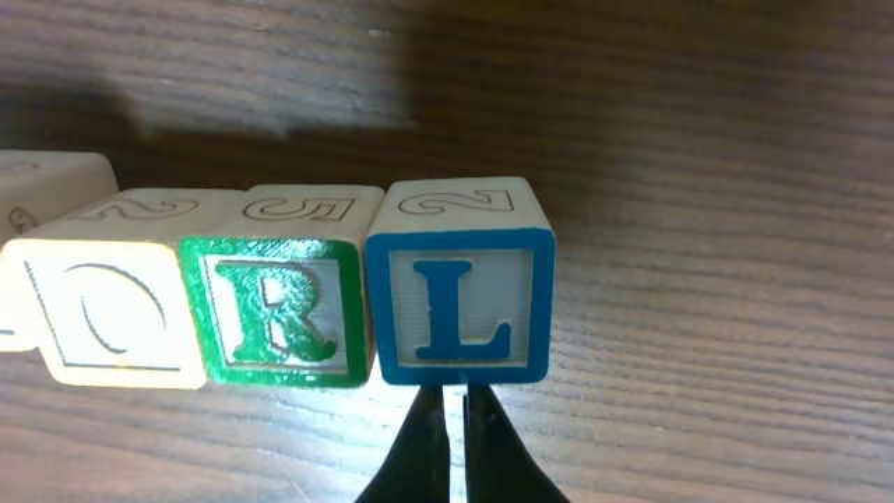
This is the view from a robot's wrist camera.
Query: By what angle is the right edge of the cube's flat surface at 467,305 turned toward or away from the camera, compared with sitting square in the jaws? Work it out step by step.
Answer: Normal (right, down, forward): (0.00, 0.36, -0.93)
Line between the fingertips: (1.00, 0.01, 0.00)
Result: 0 deg
